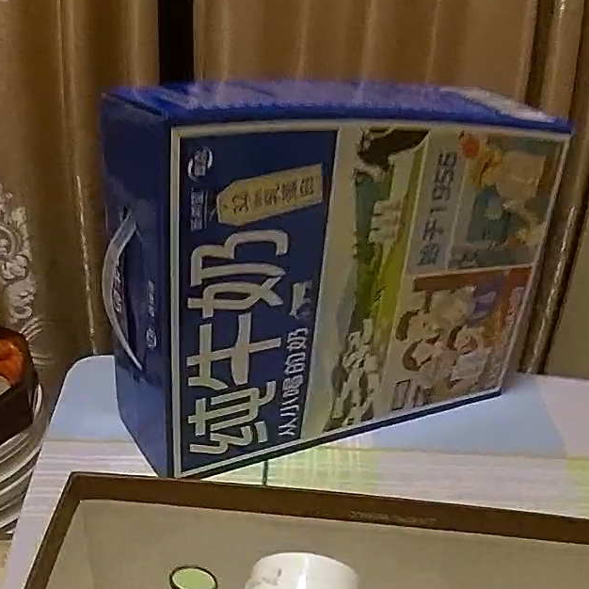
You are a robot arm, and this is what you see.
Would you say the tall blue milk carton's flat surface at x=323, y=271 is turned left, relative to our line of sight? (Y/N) N
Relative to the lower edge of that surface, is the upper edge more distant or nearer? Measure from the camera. Nearer
